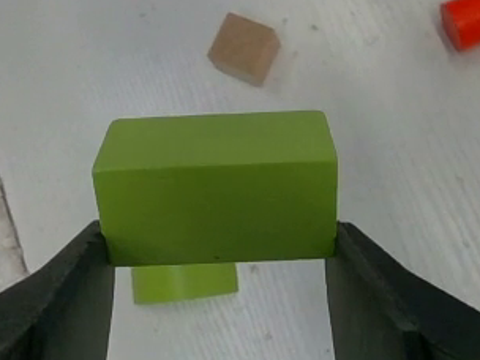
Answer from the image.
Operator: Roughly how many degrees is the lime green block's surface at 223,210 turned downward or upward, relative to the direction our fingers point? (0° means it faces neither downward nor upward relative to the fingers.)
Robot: 24 degrees up
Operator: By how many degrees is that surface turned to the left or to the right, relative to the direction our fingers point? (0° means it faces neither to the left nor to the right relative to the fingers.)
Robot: 1 degree right
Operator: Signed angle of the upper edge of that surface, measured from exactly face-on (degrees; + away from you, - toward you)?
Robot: -32
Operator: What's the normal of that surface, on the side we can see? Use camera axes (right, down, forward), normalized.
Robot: (0.03, 0.49, -0.87)
